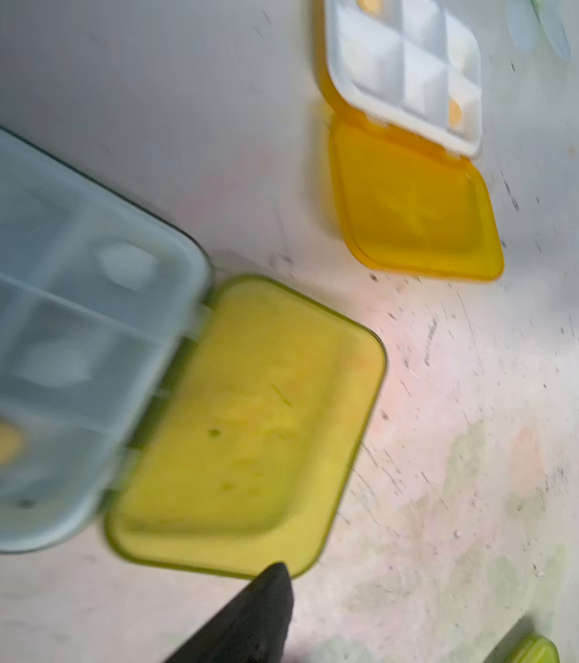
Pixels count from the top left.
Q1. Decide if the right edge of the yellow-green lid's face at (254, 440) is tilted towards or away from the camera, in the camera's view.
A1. Away from the camera.

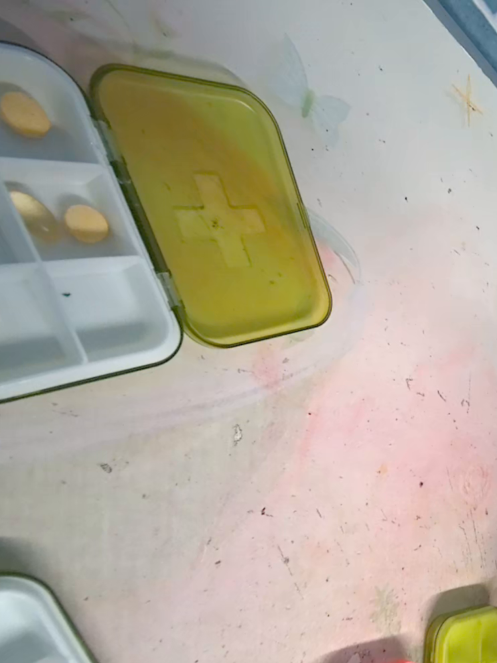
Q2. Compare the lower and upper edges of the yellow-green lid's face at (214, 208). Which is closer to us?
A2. The lower edge.

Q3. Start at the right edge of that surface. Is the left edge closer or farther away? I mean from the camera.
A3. Closer.

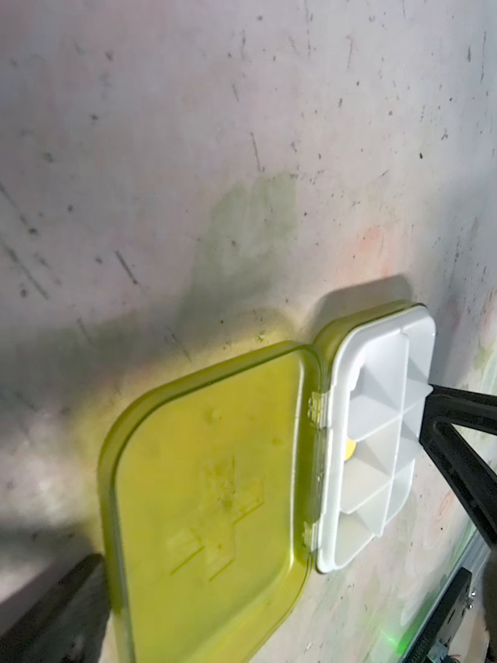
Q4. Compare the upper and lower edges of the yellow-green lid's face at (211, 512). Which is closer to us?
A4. The upper edge.

